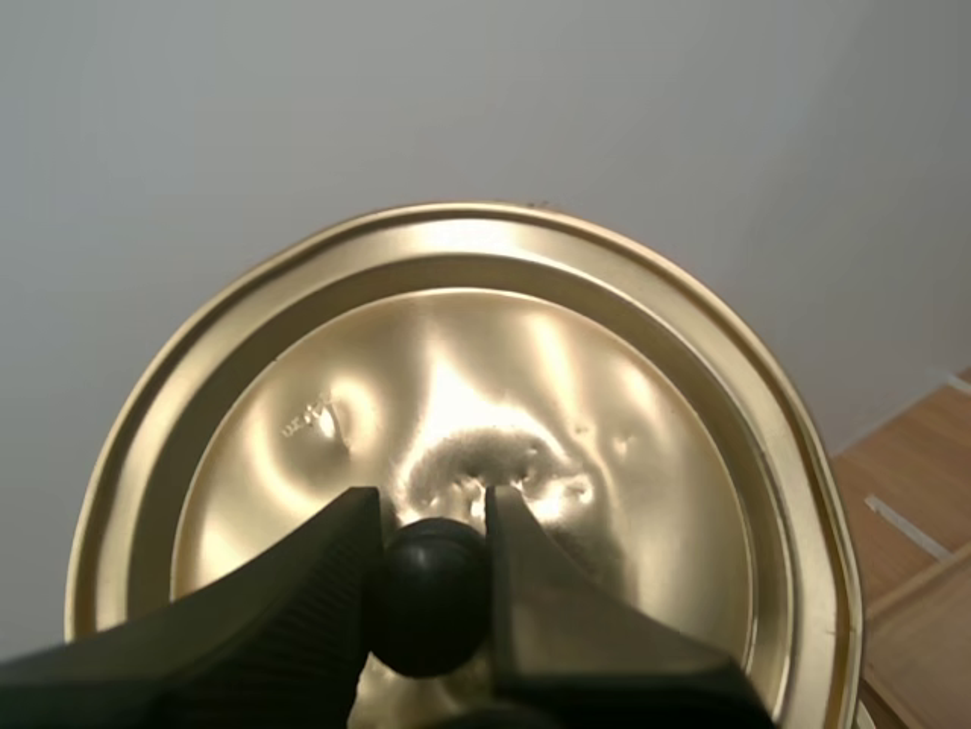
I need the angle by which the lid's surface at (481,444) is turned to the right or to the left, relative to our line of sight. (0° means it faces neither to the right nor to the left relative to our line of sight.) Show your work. Normal (right, down, forward): x=-0.12, y=-0.15, z=-0.98
Result: 7° to the left.
